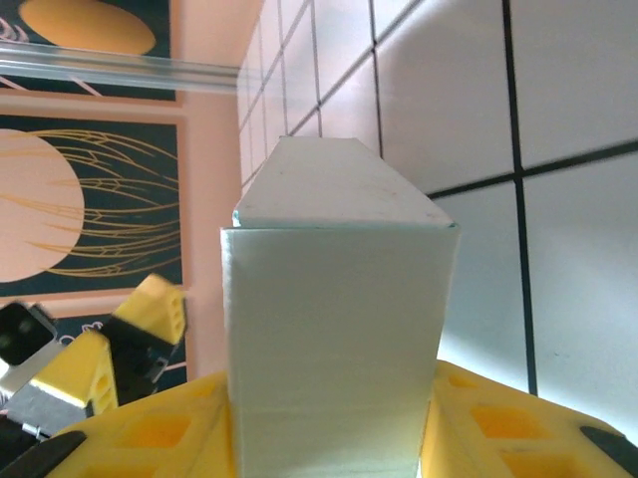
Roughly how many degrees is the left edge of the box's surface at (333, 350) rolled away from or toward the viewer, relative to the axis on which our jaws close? 4° toward the viewer
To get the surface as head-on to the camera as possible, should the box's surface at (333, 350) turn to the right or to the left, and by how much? turn it 7° to the left
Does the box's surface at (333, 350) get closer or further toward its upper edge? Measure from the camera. closer
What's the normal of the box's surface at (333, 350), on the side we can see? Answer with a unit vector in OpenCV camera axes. [0.06, 0.35, -0.93]
